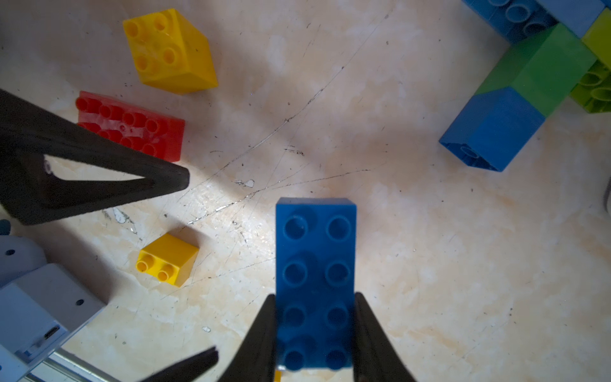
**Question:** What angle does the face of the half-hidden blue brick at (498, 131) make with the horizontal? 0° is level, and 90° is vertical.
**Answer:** 1 degree

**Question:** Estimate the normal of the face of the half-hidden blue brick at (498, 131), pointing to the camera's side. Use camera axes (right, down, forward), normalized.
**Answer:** (-0.05, 0.21, -0.98)

